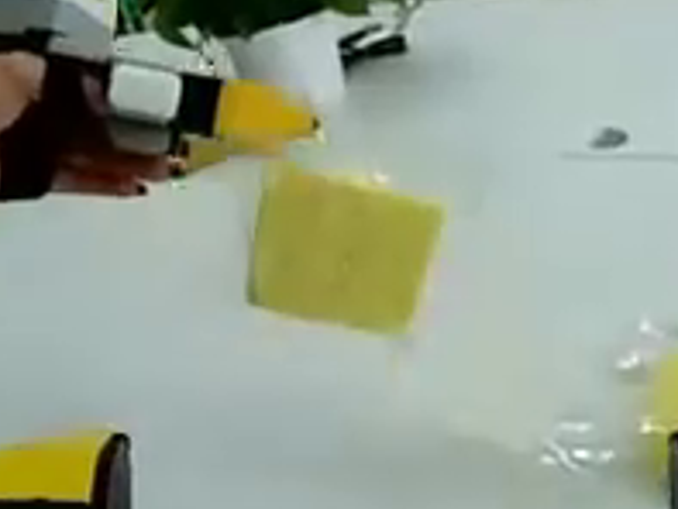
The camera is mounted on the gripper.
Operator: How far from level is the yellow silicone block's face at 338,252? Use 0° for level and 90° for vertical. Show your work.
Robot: Normal (right, down, forward): (-0.01, 0.26, -0.97)
Up: (-0.27, -0.83, -0.49)
Result: 75 degrees
